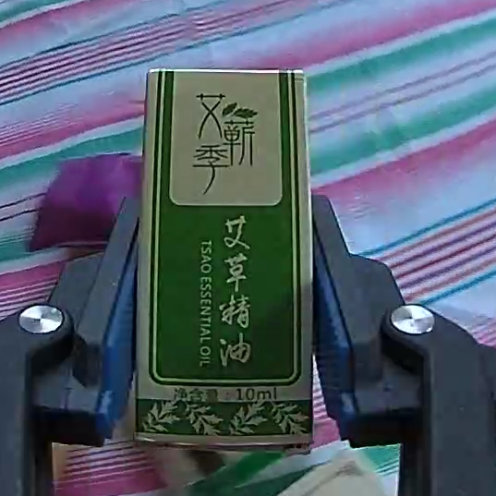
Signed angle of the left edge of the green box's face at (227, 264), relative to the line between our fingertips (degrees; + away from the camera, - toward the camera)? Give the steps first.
Normal (right, down, forward): (-0.07, -0.15, -0.99)
Line between the fingertips: (1.00, -0.01, 0.04)
Result: 7
